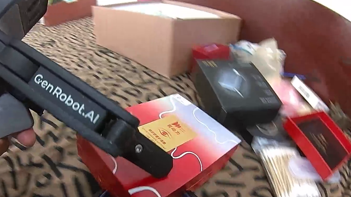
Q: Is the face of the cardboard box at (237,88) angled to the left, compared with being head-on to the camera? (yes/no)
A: No
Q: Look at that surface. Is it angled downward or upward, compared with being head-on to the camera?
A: Up
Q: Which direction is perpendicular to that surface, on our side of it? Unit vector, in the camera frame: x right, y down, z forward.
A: (0.09, -0.71, -0.70)
